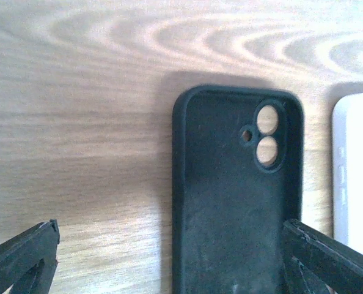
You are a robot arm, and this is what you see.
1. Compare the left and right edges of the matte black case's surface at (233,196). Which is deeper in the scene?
right
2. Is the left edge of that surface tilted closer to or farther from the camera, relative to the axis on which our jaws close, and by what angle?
closer by 20°
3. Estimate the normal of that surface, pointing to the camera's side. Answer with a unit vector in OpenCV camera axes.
[0.39, 0.04, -0.92]
